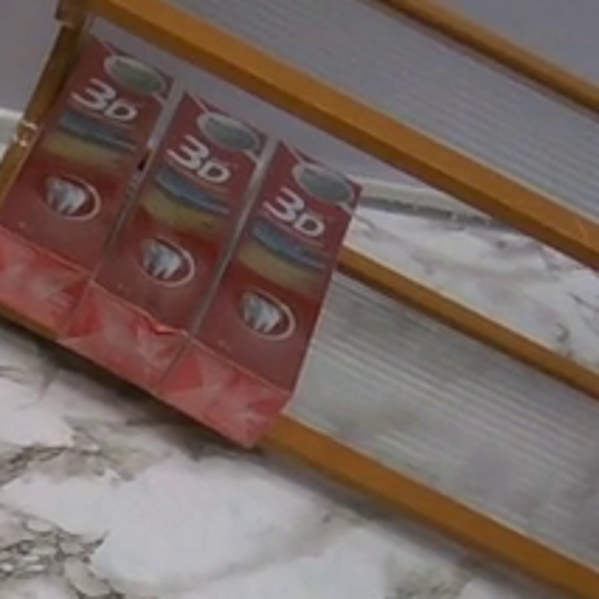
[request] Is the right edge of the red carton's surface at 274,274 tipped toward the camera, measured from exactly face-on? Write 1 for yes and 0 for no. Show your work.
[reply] Normal (right, down, forward): x=0.50, y=-0.67, z=-0.55
Result: 0
